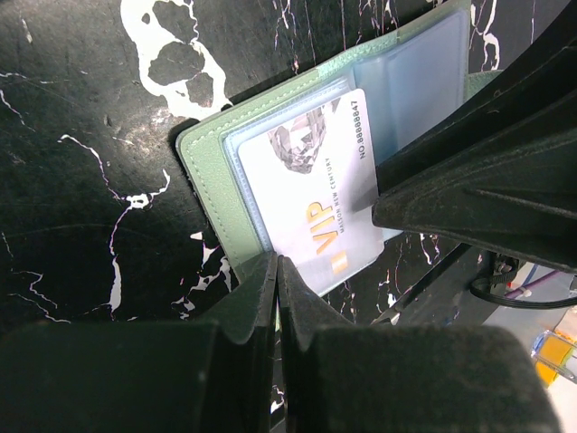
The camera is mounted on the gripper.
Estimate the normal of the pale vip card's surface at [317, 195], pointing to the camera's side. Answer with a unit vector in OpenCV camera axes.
(0.50, 0.39, -0.77)
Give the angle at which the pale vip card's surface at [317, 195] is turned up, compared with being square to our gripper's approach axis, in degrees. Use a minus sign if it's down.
23
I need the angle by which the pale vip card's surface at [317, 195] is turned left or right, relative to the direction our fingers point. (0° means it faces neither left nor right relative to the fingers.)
right by 31°
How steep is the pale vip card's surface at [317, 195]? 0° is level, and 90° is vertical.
7°
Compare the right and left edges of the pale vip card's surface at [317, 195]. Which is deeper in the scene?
the right edge
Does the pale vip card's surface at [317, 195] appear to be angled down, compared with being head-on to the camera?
yes
